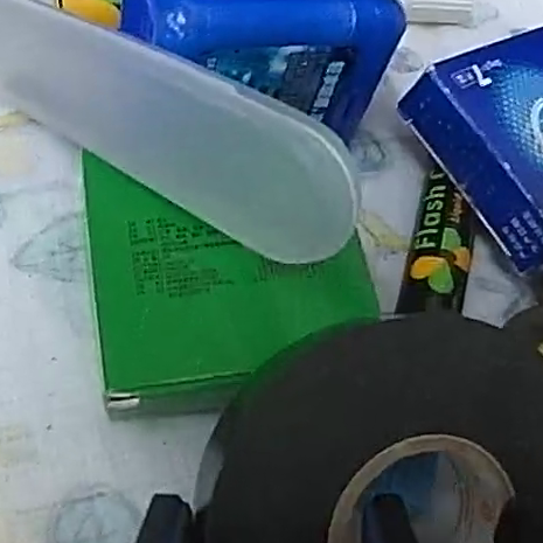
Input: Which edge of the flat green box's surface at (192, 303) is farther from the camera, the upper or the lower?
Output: Upper
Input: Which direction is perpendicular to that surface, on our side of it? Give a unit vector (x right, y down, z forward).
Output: [0.16, -0.47, -0.87]
